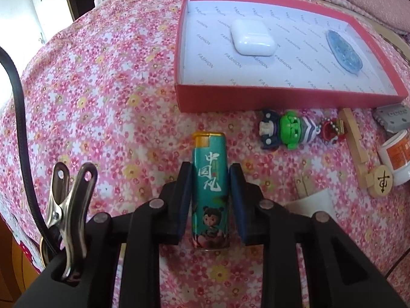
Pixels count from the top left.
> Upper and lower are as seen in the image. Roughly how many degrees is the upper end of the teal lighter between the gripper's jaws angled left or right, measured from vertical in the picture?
1 degree left
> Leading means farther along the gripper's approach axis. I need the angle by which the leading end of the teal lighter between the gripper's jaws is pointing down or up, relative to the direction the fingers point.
49 degrees up
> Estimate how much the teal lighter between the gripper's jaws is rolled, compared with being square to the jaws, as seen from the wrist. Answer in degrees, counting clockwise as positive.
-1
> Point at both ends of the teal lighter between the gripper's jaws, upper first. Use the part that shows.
(209, 131) and (210, 249)
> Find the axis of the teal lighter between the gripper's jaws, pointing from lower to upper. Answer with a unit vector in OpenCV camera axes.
(0.00, -0.96, 0.27)
